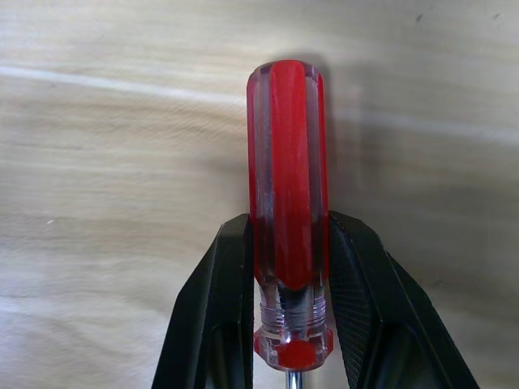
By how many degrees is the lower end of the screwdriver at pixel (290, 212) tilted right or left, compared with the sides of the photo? 1 deg right.
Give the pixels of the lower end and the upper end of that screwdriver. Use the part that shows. (294, 371) and (286, 60)
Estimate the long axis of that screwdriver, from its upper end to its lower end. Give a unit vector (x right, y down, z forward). x=0.03, y=1.00, z=0.03
